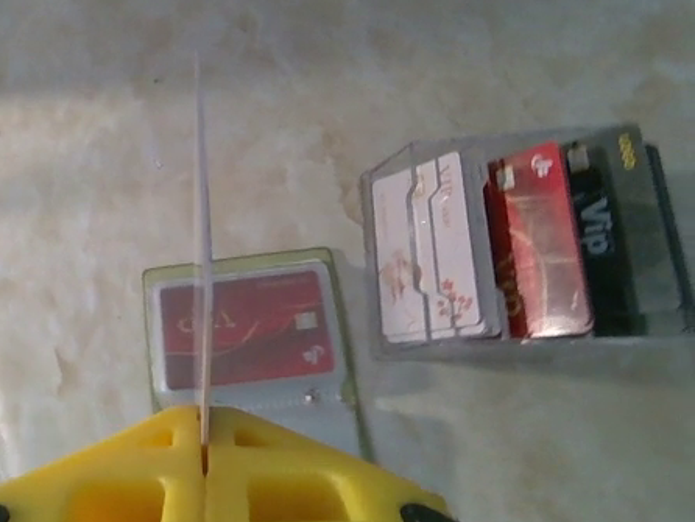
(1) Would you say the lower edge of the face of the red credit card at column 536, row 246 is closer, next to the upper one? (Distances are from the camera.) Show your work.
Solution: Normal (right, down, forward): x=-0.64, y=-0.16, z=-0.75
Result: Yes
